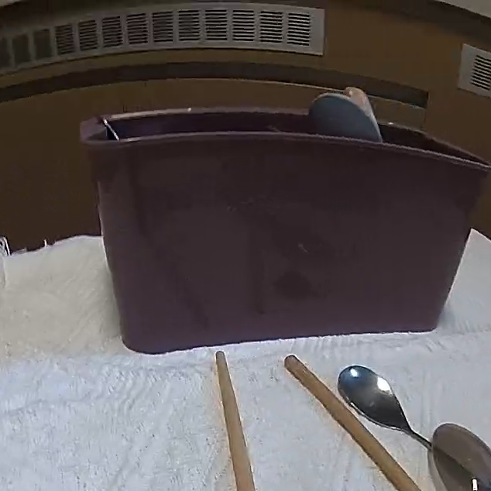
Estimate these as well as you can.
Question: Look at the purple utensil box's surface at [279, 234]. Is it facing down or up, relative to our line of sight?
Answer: Down

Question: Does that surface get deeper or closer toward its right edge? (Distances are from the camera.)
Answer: Deeper

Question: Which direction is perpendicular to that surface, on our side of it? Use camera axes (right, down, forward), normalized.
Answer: x=0.27, y=0.42, z=-0.87

